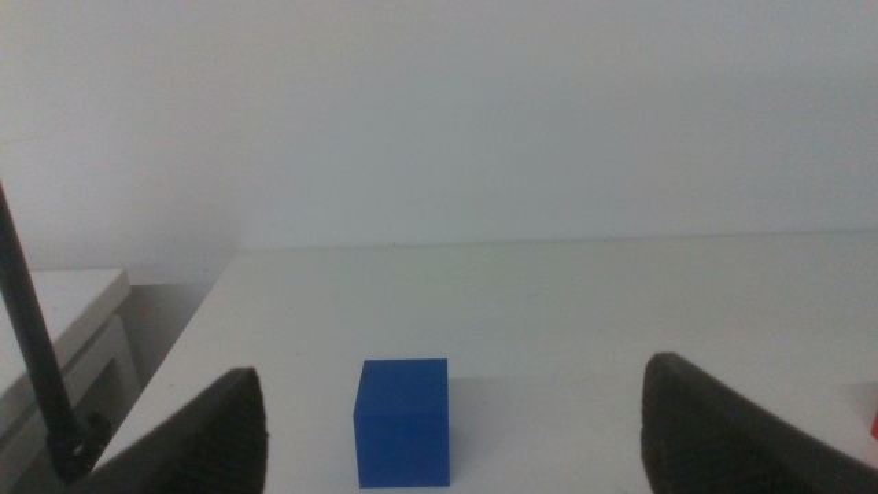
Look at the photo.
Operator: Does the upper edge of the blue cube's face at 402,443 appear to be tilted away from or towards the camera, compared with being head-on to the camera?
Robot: Towards.
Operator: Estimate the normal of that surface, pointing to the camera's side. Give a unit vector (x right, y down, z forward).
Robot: [0.05, 0.45, -0.89]
